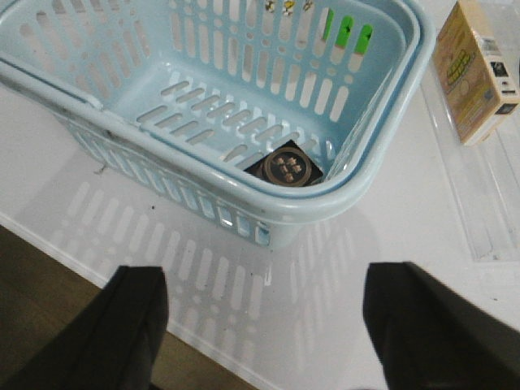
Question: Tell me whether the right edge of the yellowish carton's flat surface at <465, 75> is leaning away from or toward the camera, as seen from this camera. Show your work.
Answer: Normal (right, down, forward): [-1.00, 0.04, -0.08]
Result: toward

